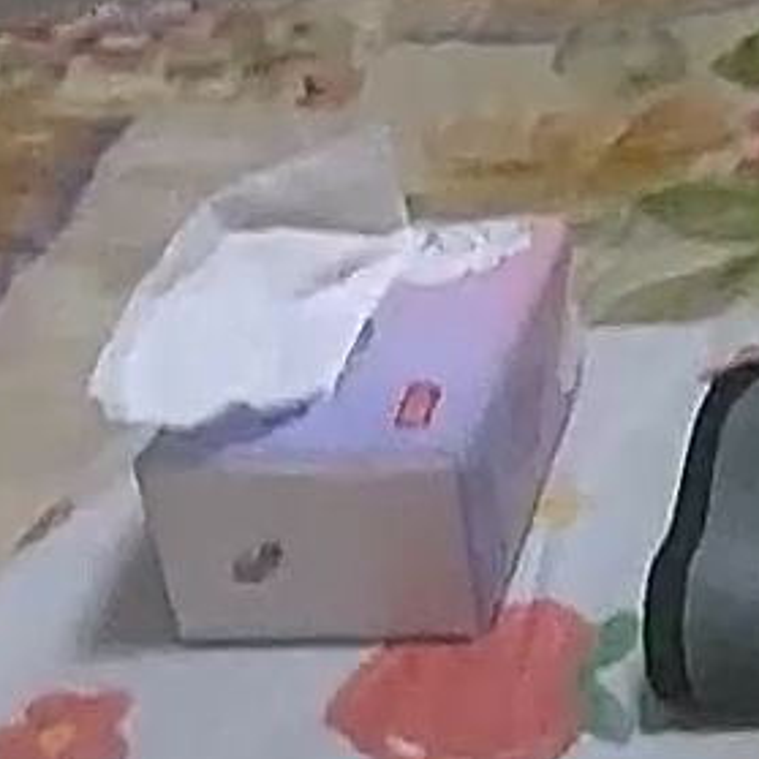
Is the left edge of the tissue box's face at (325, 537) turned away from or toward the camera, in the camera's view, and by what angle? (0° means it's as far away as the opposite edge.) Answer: 18 degrees away from the camera
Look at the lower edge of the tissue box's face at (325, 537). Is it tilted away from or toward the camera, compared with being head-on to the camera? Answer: away from the camera
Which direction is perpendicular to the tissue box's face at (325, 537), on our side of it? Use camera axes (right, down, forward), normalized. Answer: (-0.26, 0.40, -0.88)
